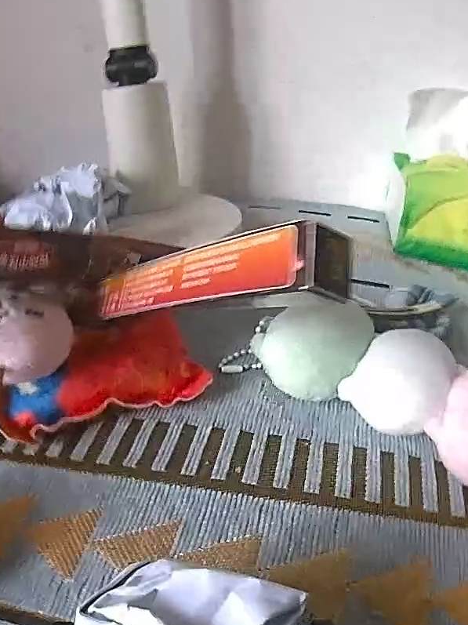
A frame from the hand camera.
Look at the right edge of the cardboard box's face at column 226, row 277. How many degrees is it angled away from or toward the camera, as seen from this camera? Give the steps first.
Normal (right, down, forward): [-0.70, -0.25, -0.67]
Result: Toward by 48°
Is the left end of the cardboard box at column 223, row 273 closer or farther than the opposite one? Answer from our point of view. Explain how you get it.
Ends: left column 95, row 300; right column 352, row 257
Axis, right to left (right, down, forward): [-0.70, 0.06, 0.71]
Result: Farther
